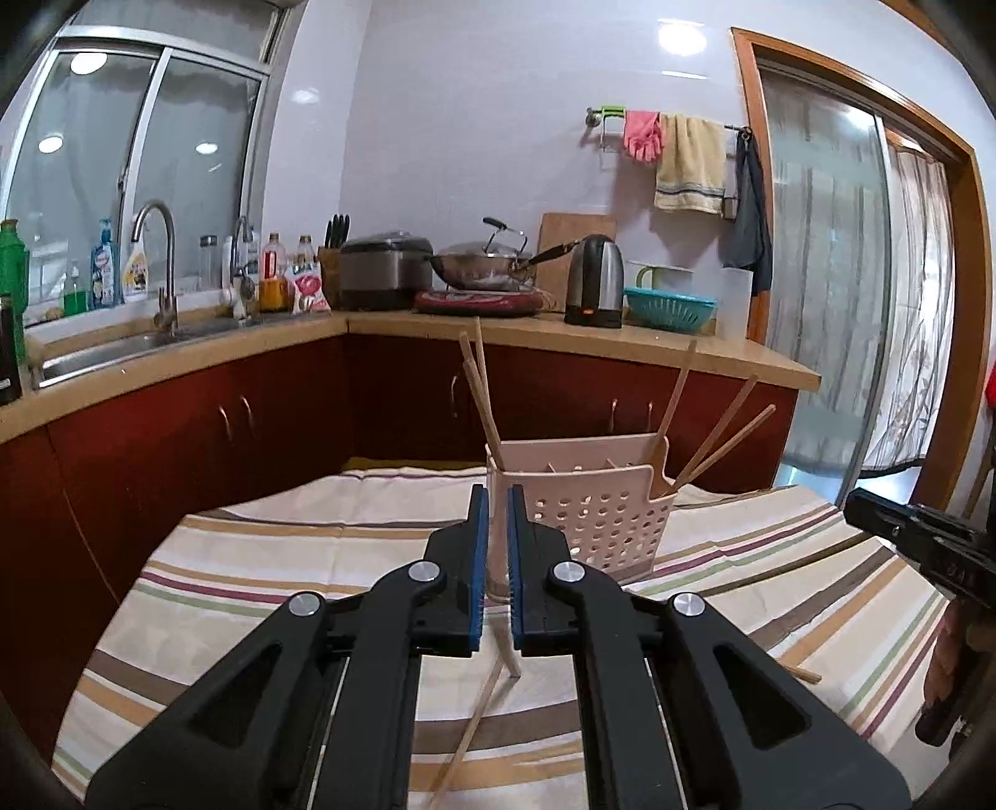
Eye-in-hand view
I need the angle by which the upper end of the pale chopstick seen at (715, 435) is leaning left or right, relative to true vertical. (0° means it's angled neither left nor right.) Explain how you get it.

Ends: upper (755, 374); lower (670, 492)
Axis, lower to upper (right, down, forward): x=0.54, y=-0.80, z=-0.26
Up: x=0.05, y=-0.95, z=-0.32
Result: Right by 25 deg.

